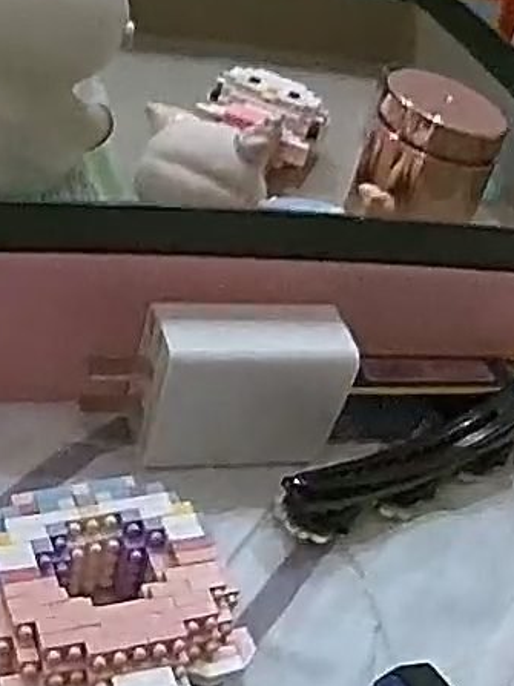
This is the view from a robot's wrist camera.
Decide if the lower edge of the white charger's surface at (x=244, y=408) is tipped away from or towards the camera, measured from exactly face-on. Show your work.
Normal (right, down, forward): (0.29, 0.61, -0.74)
Result: Away from the camera
